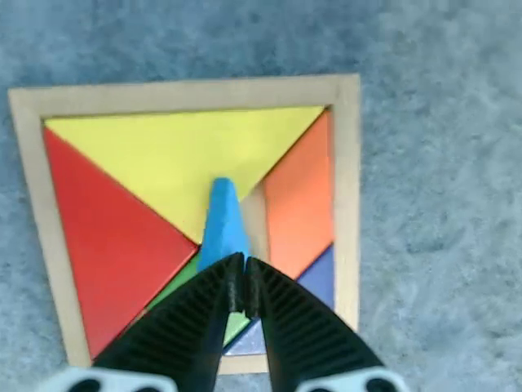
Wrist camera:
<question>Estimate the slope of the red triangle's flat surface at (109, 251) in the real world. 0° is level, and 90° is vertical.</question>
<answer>1 degree</answer>
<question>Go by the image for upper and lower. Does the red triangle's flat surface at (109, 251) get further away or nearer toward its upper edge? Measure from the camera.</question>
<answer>nearer</answer>
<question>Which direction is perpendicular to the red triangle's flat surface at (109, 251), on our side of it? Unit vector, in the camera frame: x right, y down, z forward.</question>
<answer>x=0.00, y=0.26, z=-0.97</answer>
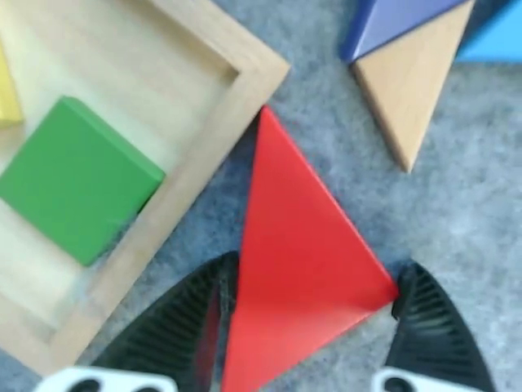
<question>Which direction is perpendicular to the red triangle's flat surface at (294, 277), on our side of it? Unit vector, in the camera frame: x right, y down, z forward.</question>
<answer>x=-0.12, y=0.20, z=-0.97</answer>
